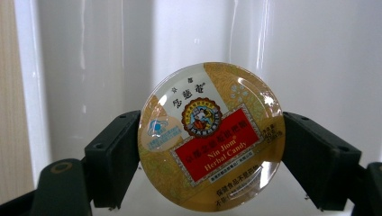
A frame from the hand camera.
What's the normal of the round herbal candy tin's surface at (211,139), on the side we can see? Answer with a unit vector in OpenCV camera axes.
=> [0.06, 0.05, -1.00]
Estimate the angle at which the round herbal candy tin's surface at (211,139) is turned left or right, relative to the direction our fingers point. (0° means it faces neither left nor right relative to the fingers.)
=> 3 degrees right
